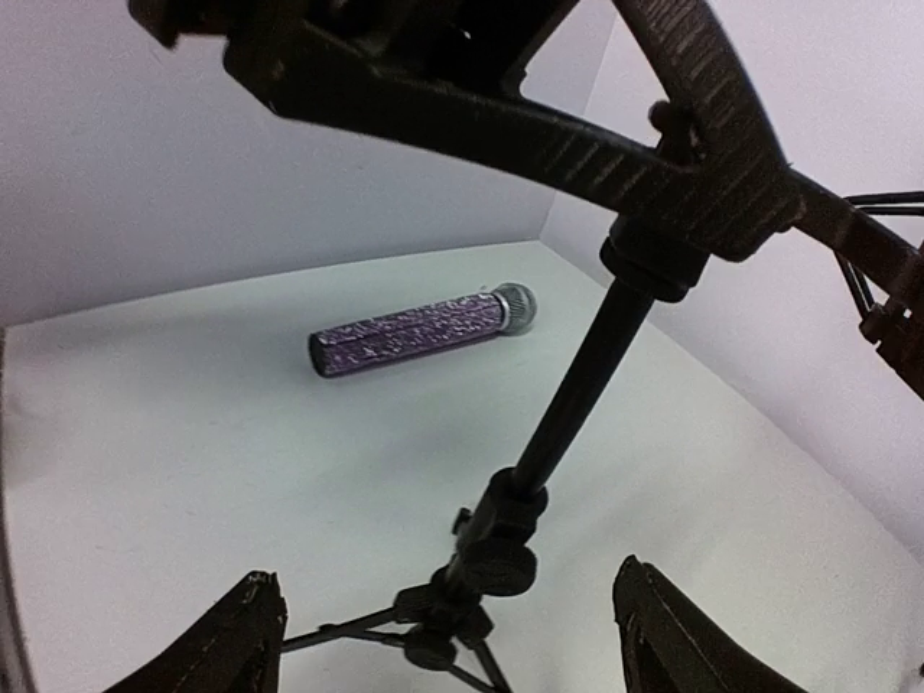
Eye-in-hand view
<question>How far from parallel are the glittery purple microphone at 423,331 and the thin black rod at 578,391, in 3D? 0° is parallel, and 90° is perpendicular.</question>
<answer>87 deg</answer>
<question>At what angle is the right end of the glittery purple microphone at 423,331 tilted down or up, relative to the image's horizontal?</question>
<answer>Up by 15 deg</answer>
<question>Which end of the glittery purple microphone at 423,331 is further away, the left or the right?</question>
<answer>Right</answer>
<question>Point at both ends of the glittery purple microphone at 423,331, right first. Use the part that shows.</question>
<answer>536,302 and 311,361</answer>
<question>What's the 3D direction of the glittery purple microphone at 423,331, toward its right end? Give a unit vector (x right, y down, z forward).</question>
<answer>[0.79, -0.23, 0.56]</answer>
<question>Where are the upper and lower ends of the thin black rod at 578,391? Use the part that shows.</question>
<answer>634,287 and 518,494</answer>
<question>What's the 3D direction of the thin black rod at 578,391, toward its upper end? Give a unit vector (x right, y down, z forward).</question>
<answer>[0.26, -0.76, -0.59]</answer>
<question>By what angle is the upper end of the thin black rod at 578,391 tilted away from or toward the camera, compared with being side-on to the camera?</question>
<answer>Toward by 38 deg</answer>
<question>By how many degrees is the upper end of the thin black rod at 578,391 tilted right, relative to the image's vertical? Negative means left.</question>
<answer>29</answer>
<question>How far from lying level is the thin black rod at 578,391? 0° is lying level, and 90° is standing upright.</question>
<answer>88 deg</answer>
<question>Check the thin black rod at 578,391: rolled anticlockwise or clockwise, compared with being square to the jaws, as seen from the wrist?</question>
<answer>Clockwise</answer>
